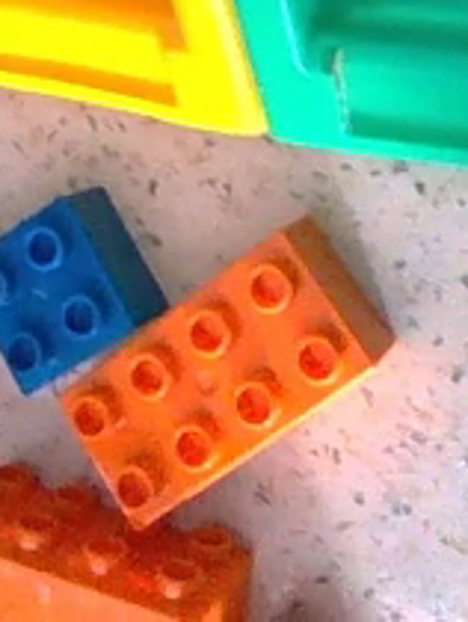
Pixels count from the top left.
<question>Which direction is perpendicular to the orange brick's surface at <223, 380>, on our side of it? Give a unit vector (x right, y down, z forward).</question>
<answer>[-0.36, 0.21, -0.91]</answer>
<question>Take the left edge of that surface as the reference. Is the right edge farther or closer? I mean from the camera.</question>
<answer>Closer.</answer>
